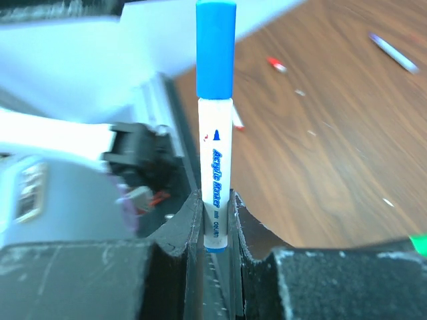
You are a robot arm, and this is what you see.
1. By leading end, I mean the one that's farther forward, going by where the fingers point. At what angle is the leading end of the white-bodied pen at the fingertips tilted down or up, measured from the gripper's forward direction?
75° up
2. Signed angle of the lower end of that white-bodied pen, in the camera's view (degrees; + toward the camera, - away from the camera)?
-35
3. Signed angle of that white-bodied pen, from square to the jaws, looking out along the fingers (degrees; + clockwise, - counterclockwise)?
0
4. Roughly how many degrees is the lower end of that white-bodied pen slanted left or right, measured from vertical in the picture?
0°
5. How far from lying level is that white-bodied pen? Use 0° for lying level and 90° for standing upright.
54°
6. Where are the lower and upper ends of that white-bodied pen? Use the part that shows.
(216, 252) and (215, 0)
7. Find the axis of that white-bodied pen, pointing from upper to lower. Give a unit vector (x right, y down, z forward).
x=0.01, y=0.83, z=0.56
